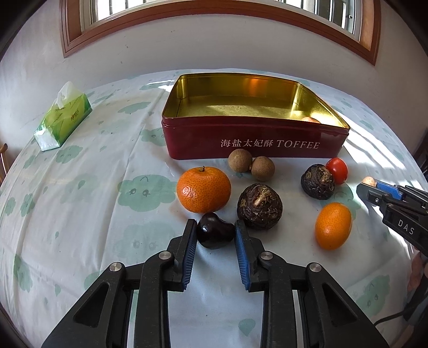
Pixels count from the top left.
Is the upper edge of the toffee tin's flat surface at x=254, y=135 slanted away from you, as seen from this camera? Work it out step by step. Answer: Normal (right, down, forward): [0.05, 0.73, -0.68]
Result: Nope
